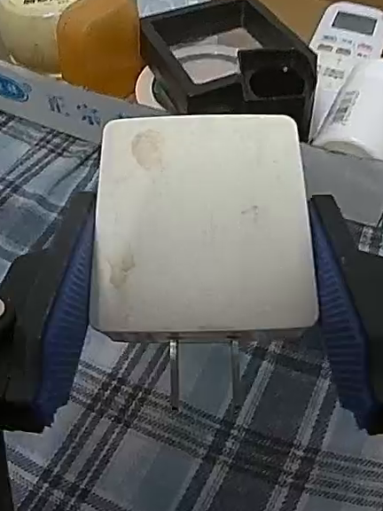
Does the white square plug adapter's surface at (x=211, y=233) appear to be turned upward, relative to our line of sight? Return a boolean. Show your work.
Normal (right, down, forward): [-0.07, -0.26, -0.96]
Result: true
